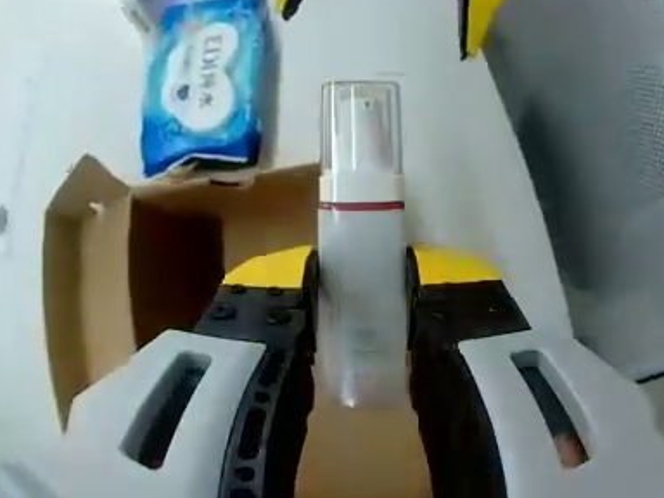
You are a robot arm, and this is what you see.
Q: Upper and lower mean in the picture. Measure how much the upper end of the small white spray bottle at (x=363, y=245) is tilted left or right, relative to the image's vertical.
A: left by 1°
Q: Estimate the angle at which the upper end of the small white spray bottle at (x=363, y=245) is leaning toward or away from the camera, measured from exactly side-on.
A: toward by 3°
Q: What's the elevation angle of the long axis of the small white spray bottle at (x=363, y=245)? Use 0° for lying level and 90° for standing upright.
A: 9°
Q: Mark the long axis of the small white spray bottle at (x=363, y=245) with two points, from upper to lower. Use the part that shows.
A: (x=360, y=81) and (x=365, y=406)
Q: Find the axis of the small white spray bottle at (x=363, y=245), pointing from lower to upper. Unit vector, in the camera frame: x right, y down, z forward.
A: [0.00, -1.00, -0.05]
